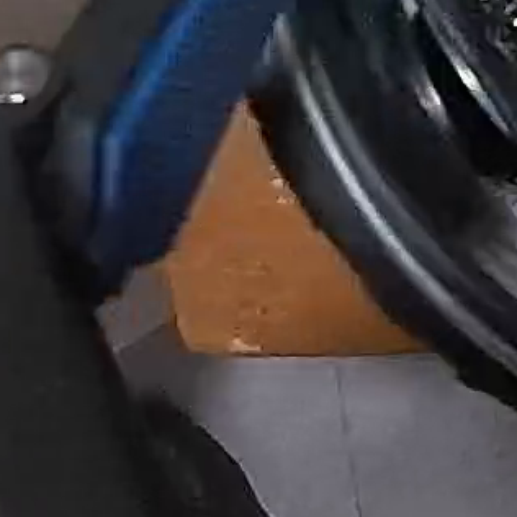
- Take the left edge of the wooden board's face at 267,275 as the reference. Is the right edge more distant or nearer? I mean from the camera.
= Nearer
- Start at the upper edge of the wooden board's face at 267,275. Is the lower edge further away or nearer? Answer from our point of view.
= Further away
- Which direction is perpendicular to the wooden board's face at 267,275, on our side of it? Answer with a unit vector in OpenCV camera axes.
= x=-0.20, y=0.19, z=-0.96
